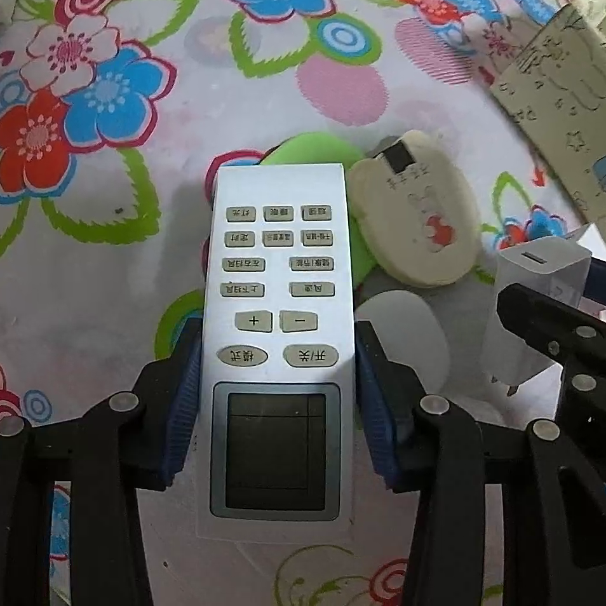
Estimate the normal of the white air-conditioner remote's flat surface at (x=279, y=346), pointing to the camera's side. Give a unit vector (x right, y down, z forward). (0.01, -0.26, -0.96)
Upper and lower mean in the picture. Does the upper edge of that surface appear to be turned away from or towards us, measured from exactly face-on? Away
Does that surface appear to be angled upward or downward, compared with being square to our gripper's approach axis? Up
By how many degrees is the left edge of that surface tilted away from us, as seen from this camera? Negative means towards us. 3
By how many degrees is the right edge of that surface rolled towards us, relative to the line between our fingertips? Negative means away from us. 4
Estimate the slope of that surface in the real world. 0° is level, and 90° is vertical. 13 deg
